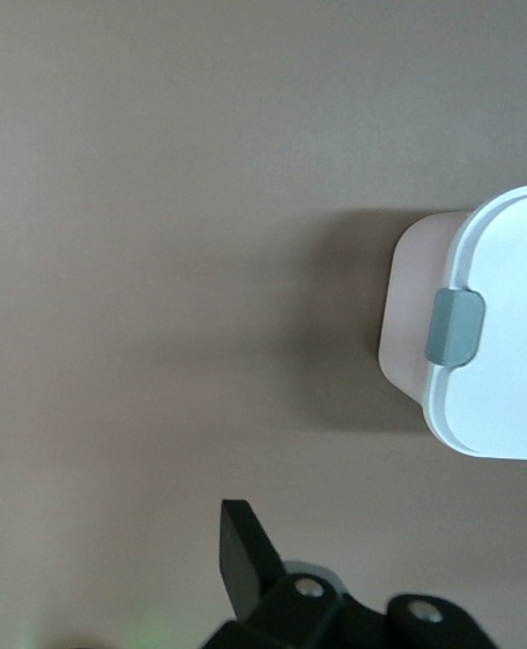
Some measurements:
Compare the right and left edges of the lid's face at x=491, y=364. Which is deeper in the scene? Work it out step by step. Normal (right, down, forward): (0.30, 0.21, -0.93)
Result: right
